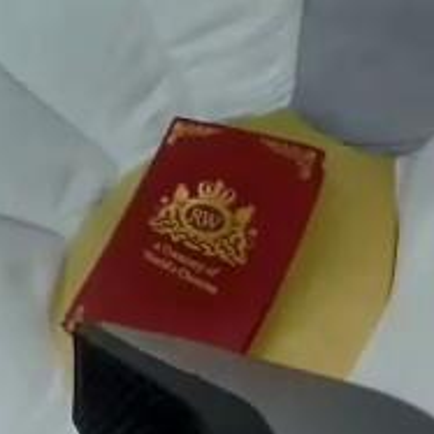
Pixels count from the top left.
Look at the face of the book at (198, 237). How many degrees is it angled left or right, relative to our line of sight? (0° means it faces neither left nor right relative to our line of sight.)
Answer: left by 16 degrees
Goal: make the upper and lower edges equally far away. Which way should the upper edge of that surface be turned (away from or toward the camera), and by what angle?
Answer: turn it toward the camera by 15 degrees
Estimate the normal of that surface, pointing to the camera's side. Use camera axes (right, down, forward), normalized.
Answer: (-0.23, -0.29, -0.93)
